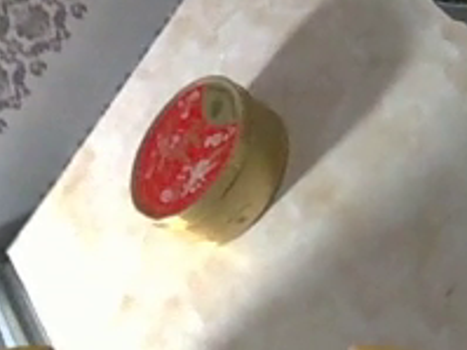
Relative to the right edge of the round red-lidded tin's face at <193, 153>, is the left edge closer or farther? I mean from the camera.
farther
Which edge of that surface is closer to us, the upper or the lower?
lower
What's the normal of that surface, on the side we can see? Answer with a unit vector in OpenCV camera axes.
[-0.67, -0.44, -0.59]
